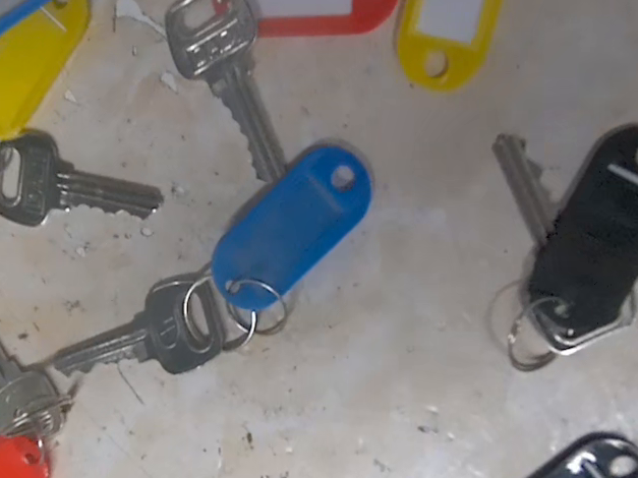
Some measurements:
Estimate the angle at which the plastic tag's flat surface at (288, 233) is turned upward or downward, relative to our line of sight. 1° upward.
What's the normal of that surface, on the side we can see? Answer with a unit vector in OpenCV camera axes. (0.01, 0.00, -1.00)
